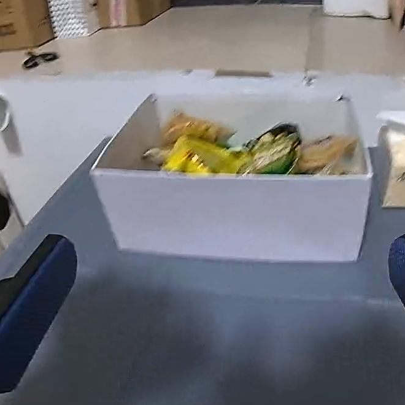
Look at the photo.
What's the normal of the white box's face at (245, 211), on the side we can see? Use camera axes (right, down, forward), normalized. x=-0.20, y=0.65, z=-0.73
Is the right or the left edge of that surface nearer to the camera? right
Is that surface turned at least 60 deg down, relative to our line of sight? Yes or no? no
